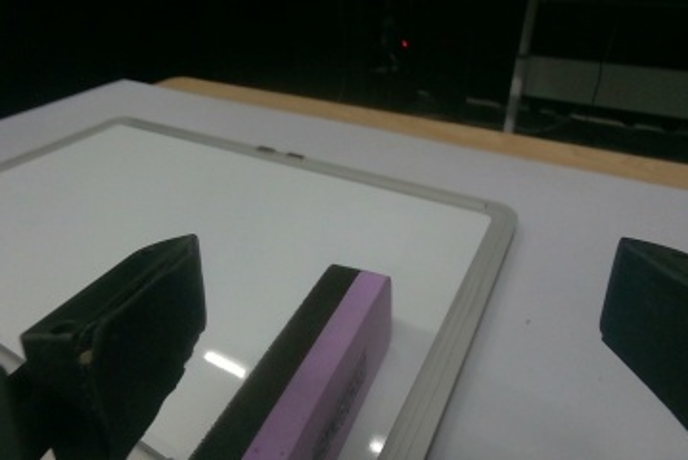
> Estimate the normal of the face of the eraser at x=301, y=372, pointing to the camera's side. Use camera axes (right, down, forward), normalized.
(-0.08, -0.81, -0.59)
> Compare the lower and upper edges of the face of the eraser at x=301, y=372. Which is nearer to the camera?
Lower
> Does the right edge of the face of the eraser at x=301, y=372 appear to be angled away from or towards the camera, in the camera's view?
Towards
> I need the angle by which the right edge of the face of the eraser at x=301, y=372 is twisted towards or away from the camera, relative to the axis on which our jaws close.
4° towards
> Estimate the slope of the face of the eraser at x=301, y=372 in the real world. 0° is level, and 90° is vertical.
3°
